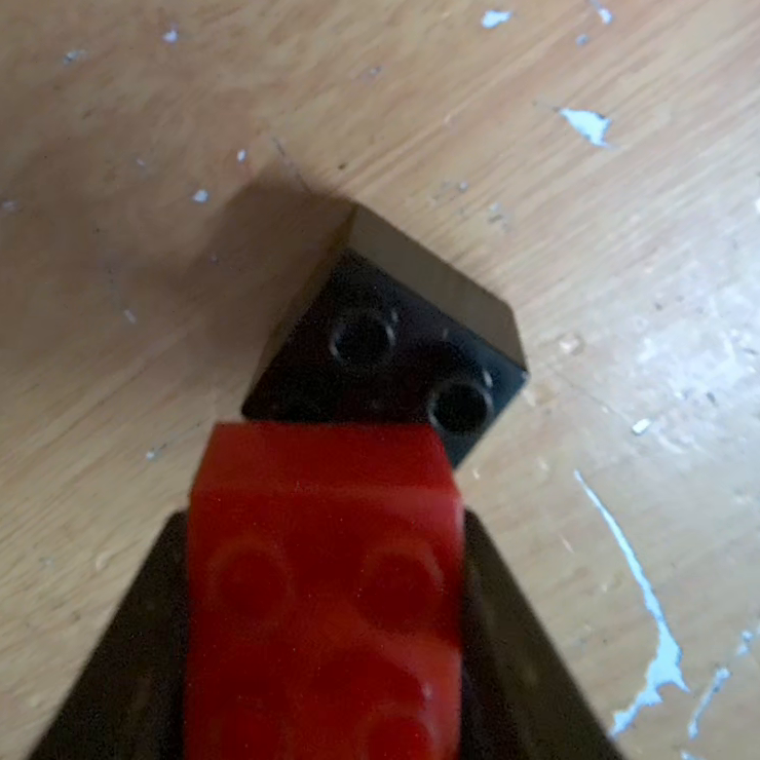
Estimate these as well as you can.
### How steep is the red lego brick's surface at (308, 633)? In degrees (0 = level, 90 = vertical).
27 degrees

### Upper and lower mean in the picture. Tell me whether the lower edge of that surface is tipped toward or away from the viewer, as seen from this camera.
away from the viewer

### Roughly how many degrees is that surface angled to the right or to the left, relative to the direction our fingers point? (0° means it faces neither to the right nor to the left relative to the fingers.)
1 degree to the left

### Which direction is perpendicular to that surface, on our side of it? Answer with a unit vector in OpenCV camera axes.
(0.08, 0.09, -0.99)

